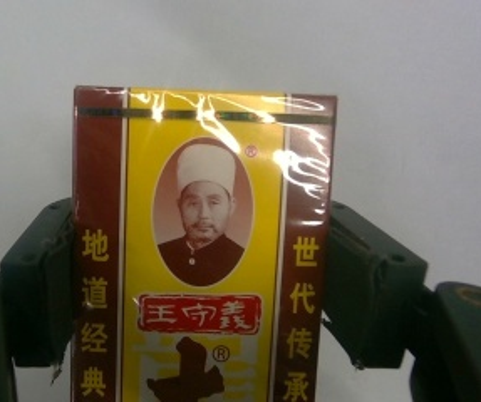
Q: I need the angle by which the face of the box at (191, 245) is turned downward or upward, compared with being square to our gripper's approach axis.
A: Up by 13°.
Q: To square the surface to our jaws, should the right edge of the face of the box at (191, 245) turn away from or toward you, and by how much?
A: Turn it away from me by 1°.
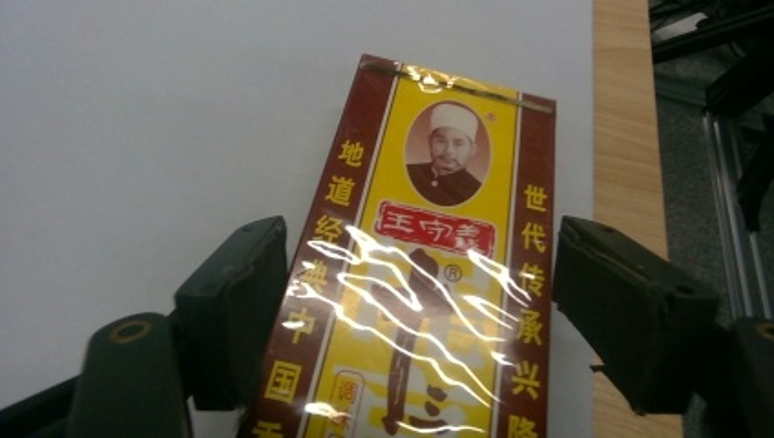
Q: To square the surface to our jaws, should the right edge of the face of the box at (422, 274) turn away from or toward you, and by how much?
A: Turn it toward me by 6°.
